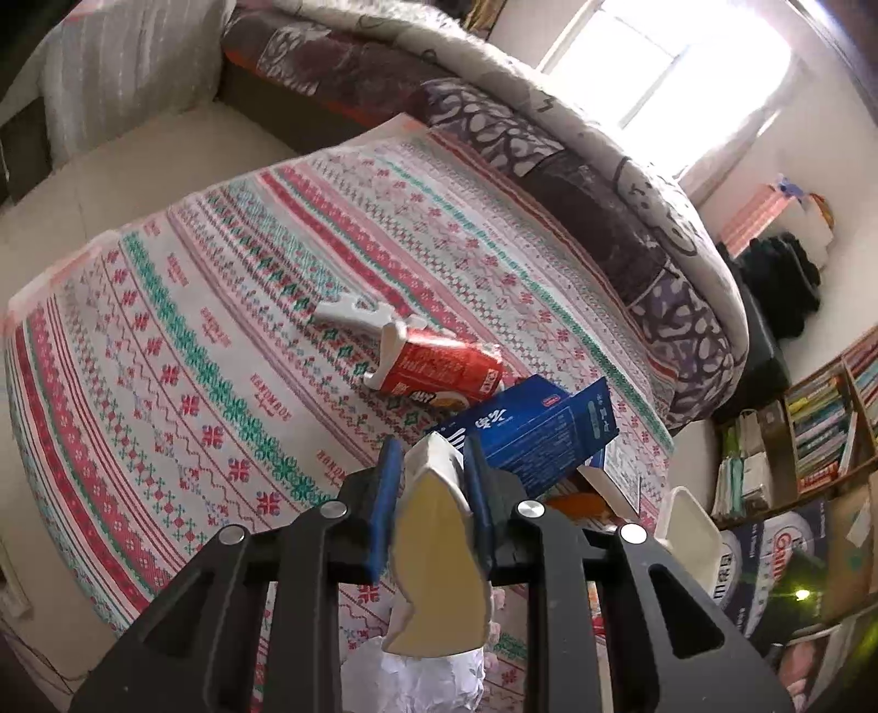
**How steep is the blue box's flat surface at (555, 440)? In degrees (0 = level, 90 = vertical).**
26°

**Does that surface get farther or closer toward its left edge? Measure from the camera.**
closer

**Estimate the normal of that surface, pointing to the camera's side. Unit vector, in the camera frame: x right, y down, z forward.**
x=0.35, y=-0.01, z=-0.94

